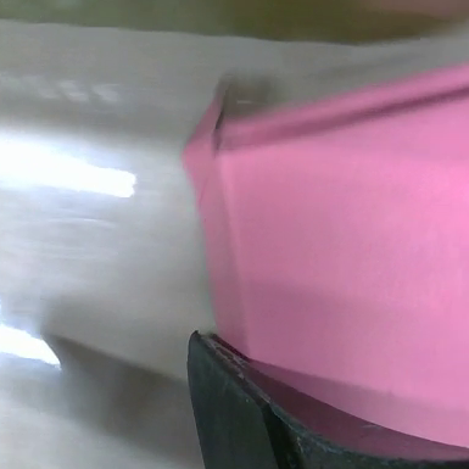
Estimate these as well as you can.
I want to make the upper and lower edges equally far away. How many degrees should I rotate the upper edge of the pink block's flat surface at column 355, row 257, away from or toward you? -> Turn it away from me by 5 degrees
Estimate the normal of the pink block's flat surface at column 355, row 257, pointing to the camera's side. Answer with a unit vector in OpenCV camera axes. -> [-0.09, 0.04, -0.99]
